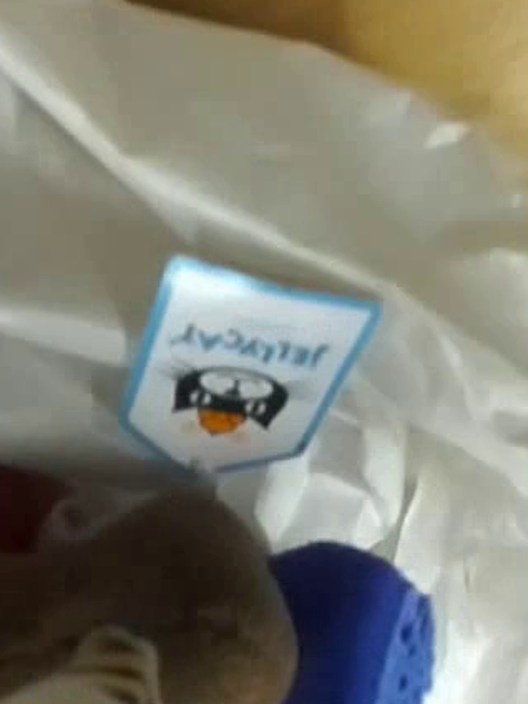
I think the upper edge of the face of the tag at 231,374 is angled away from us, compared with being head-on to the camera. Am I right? no
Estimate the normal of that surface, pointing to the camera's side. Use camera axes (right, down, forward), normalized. x=-0.03, y=0.76, z=-0.65
